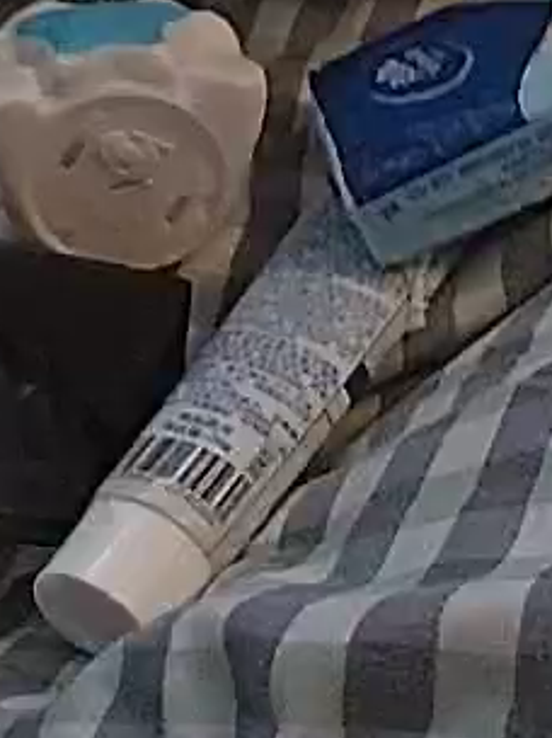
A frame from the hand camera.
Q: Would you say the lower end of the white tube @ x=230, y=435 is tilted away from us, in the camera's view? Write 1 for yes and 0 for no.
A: 0
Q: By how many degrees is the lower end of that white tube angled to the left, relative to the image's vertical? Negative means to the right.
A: 37
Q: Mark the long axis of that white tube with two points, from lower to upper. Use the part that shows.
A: x=72, y=642 and x=385, y=223
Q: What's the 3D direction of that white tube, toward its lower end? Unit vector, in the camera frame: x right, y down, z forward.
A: [-0.43, 0.60, -0.67]
